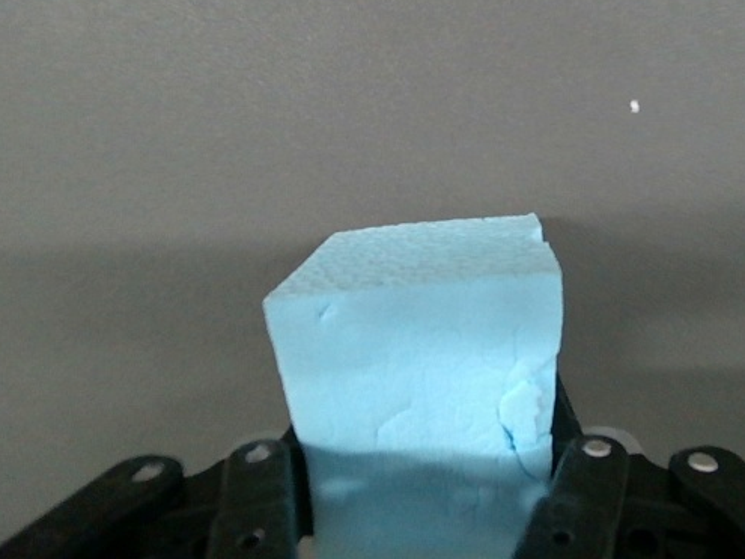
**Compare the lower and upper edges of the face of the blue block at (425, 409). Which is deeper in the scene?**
The lower edge.

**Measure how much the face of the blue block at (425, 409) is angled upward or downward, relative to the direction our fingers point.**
6° downward.

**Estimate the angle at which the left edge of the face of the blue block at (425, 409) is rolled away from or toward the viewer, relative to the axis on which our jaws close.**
2° toward the viewer.

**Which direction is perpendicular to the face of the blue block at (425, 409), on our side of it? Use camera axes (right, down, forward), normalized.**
[-0.14, 0.32, -0.94]

